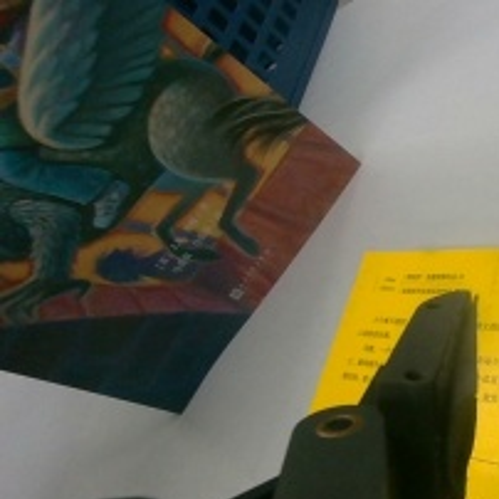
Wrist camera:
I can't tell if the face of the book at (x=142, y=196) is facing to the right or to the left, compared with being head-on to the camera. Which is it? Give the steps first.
Normal (right, down, forward): [0.29, 0.36, -0.89]
Result: right
